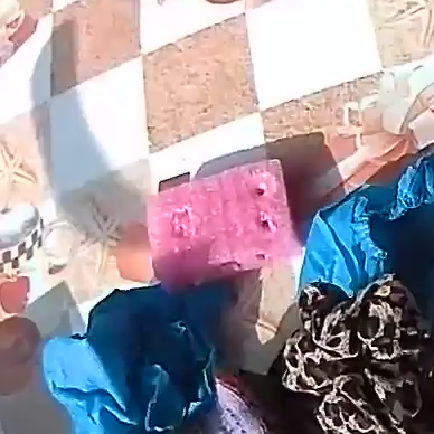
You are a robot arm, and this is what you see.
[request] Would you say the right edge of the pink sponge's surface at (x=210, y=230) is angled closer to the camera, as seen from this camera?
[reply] yes
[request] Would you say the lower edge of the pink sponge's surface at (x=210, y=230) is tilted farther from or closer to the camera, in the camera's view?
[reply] closer to the camera
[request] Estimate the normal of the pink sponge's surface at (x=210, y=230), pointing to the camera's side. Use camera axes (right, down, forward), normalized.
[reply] [-0.38, -0.23, -0.89]
